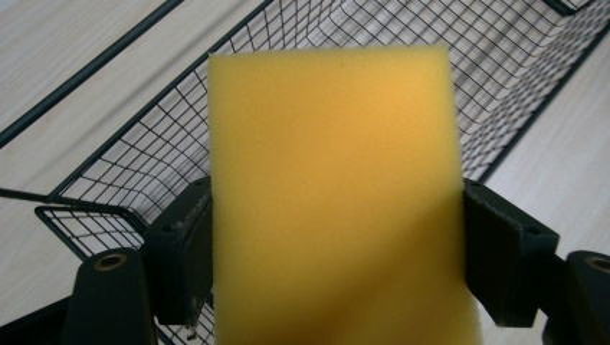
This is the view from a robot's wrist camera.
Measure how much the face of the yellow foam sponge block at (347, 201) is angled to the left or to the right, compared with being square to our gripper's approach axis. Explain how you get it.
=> Normal (right, down, forward): x=0.05, y=-0.04, z=-1.00
Fingers: x=0.00, y=-0.32, z=0.95
Result: 3 degrees to the right.
